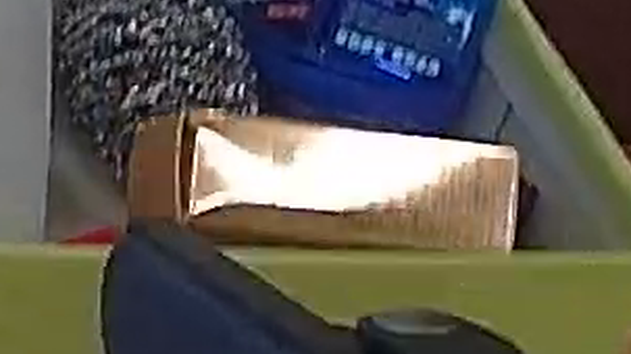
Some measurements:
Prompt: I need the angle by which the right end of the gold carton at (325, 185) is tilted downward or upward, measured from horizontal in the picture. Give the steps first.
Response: Ends: right (519, 198); left (130, 168)
Result: 4 deg downward

